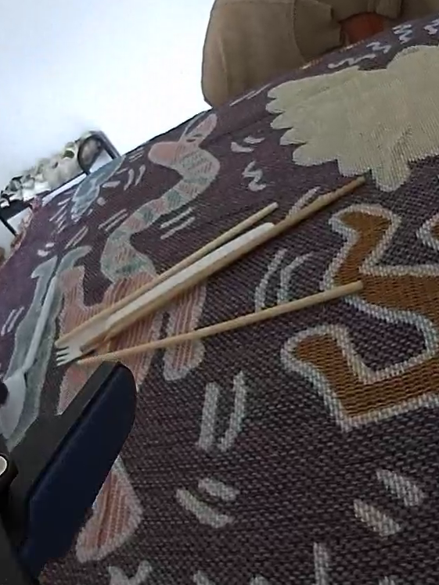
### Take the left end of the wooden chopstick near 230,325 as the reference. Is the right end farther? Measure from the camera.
no

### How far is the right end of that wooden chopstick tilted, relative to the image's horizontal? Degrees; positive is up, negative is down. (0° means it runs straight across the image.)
16

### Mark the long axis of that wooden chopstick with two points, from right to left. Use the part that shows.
363,285 and 97,361

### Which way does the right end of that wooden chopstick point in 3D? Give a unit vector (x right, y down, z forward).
(0.84, -0.27, -0.46)

